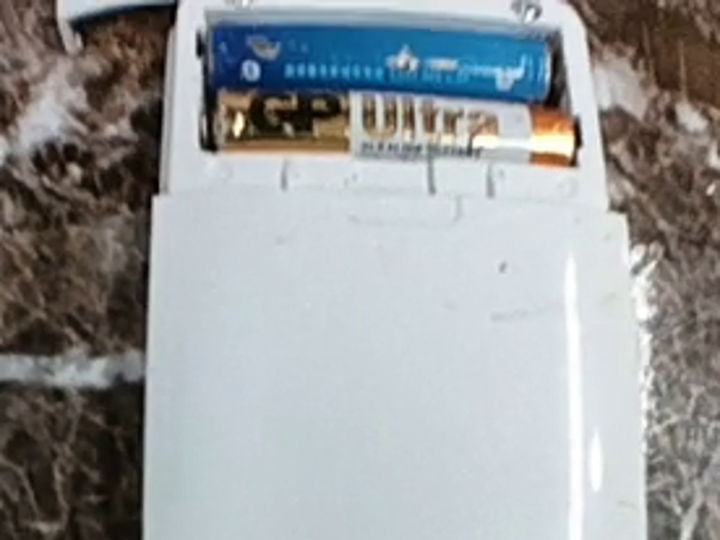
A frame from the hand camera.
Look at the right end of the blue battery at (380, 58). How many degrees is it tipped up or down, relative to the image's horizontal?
Down by 3 degrees.
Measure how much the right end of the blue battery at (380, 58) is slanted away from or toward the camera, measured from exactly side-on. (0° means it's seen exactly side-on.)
Away by 7 degrees.
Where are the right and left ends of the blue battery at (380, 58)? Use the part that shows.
(552, 74) and (207, 55)
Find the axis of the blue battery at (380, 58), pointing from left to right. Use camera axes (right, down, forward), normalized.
(0.99, 0.02, 0.11)
